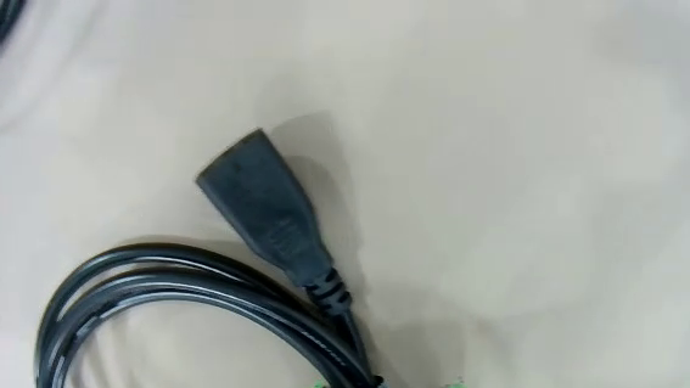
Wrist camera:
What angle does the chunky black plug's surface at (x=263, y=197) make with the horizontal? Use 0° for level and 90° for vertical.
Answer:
13°
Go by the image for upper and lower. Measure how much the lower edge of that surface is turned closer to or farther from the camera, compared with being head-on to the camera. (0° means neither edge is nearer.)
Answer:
farther by 8°
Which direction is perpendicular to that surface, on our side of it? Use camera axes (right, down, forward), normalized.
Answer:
x=0.16, y=0.14, z=-0.98
